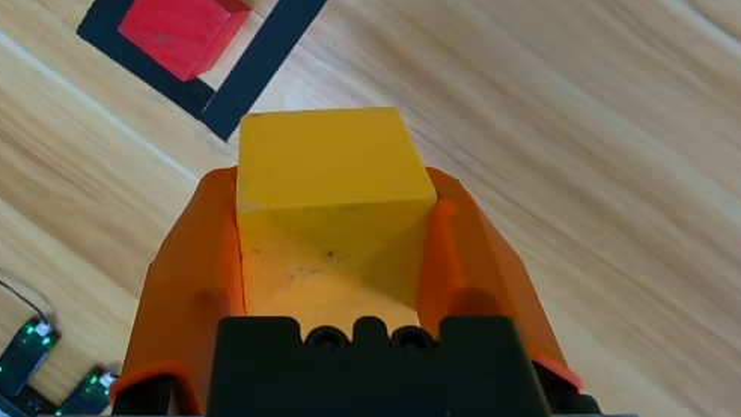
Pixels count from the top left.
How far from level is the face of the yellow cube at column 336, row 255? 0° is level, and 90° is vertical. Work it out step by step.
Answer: Normal (right, down, forward): (0.13, 0.63, -0.76)
Up: (-0.06, 0.36, -0.93)
Result: 21 degrees.
